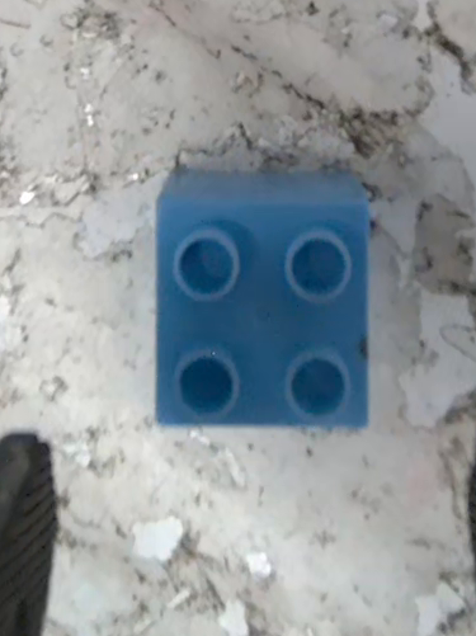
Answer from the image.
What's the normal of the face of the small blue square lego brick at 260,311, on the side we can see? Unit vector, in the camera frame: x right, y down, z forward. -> x=0.02, y=0.31, z=-0.95
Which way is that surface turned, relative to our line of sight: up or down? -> Down
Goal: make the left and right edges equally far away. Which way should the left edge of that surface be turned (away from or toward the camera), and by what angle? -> Turn it away from the camera by 3 degrees
